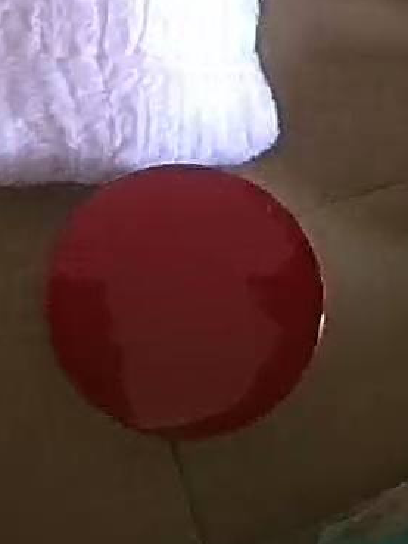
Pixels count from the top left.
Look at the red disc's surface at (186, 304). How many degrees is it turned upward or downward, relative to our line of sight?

3° downward

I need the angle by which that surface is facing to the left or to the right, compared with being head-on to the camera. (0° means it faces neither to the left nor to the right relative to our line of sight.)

2° to the right

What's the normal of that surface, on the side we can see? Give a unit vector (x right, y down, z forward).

(0.05, 0.01, -1.00)

